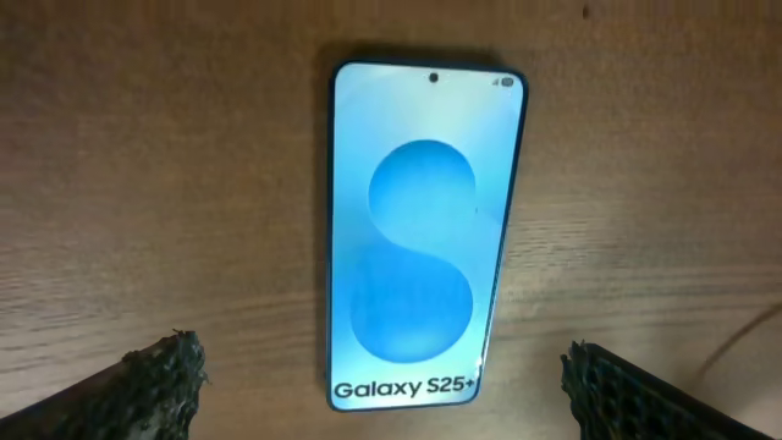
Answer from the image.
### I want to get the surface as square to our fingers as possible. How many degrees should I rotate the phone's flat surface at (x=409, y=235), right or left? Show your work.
Normal (right, down, forward): x=0.15, y=0.32, z=-0.93
Fingers: x=0.00, y=-0.44, z=0.90
Result: Turn it 9° left.

